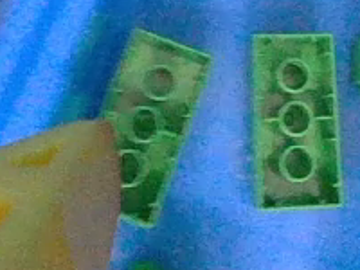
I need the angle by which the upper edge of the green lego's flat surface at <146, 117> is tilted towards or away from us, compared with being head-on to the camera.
Away by 1 degree
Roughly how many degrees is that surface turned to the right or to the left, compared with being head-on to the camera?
Right by 6 degrees
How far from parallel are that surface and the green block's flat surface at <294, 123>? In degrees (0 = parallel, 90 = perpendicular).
11 degrees
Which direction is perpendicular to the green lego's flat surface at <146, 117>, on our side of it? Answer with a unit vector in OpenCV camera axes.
x=0.16, y=0.00, z=-0.99
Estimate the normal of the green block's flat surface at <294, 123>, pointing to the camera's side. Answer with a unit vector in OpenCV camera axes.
x=-0.04, y=-0.01, z=-1.00
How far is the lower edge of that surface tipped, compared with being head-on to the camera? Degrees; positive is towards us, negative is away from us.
1
